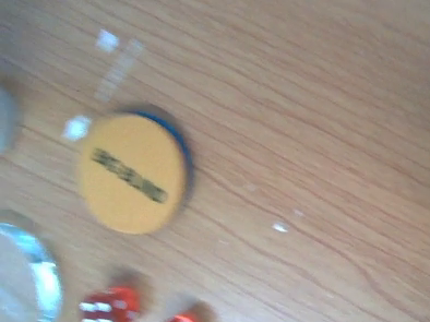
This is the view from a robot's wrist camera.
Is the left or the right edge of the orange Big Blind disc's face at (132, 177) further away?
left
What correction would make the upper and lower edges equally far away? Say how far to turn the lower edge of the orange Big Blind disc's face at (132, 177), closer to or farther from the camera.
0 deg
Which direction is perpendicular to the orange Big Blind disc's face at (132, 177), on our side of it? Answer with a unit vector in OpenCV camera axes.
x=-0.45, y=-0.04, z=-0.89
